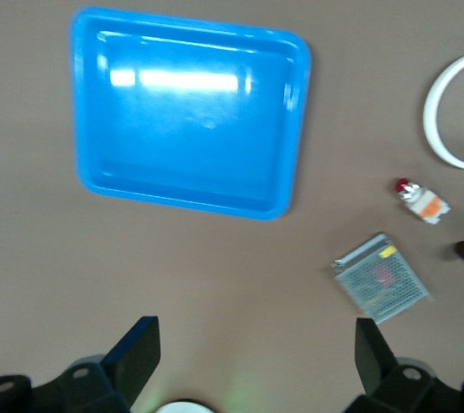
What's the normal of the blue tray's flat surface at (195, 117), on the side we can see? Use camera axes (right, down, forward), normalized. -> x=-0.20, y=0.28, z=-0.94
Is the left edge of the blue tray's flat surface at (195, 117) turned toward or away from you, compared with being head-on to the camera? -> Away.
